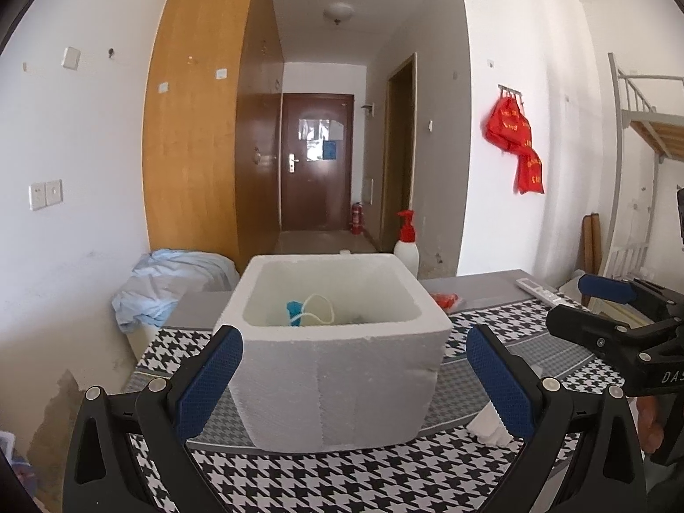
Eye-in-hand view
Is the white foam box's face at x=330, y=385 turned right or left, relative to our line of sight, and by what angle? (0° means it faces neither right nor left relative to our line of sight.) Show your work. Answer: Normal (right, down, forward): [0.12, 0.34, -0.93]
Result: 8° right
